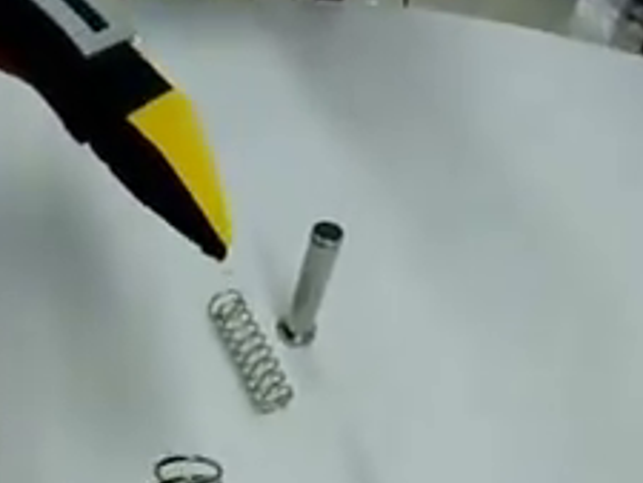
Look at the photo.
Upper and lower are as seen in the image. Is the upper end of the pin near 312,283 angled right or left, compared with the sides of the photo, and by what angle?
Right by 17°.
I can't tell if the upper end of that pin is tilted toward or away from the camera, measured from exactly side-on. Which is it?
Toward the camera.
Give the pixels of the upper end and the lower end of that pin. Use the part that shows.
330,221 and 292,344
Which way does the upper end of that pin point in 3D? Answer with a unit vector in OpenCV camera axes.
x=0.22, y=-0.71, z=-0.67
